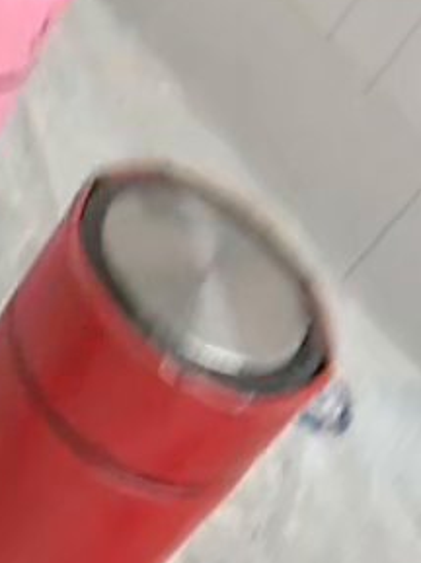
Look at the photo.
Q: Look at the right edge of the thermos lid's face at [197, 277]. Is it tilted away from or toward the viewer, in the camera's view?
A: away
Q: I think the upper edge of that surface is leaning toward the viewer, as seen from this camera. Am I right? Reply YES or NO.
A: NO
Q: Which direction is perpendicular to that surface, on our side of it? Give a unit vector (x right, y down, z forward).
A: x=0.50, y=-0.65, z=-0.58
